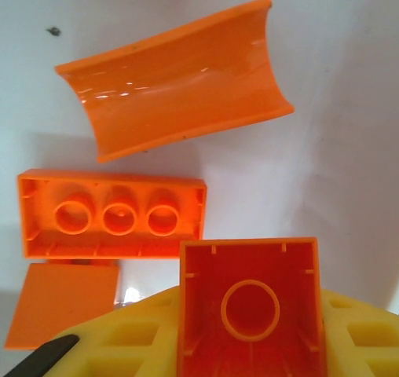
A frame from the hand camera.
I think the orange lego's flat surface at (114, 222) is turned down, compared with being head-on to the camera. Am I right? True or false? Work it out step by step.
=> Normal (right, down, forward): x=0.11, y=0.35, z=-0.93
Result: True
